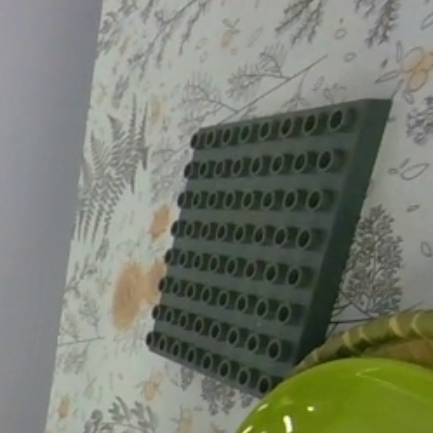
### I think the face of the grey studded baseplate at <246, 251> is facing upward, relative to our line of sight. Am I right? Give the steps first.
Normal (right, down, forward): x=-0.88, y=-0.15, z=-0.46
Result: Yes.

